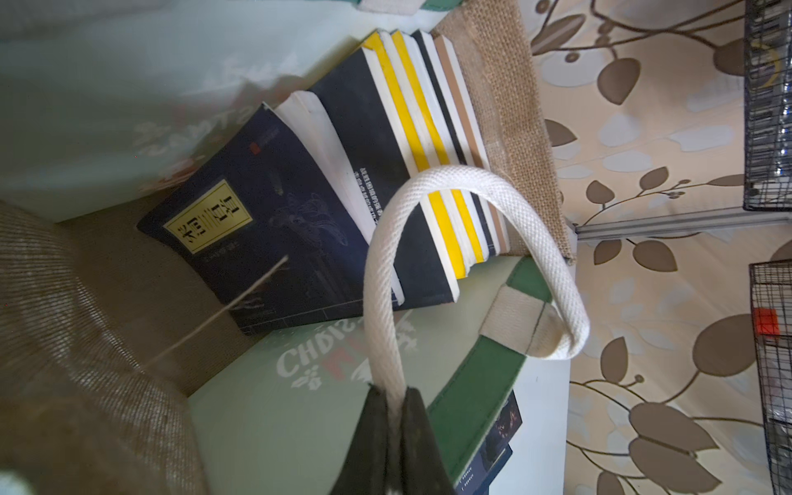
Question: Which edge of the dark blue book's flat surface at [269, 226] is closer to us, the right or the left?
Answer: right

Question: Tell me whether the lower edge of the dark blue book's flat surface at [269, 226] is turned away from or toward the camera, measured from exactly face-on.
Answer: away

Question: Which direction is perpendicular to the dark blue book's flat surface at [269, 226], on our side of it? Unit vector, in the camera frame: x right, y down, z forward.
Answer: x=-0.32, y=0.50, z=-0.80

